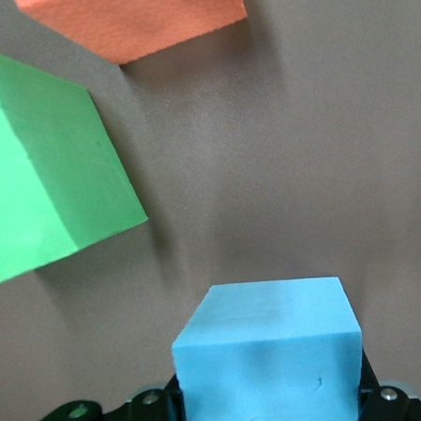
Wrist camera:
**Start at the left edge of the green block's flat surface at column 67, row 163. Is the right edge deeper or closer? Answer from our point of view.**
Deeper.

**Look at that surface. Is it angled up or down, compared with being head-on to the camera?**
Up.

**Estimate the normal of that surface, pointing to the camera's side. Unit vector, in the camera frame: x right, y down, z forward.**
(0.90, -0.37, -0.23)

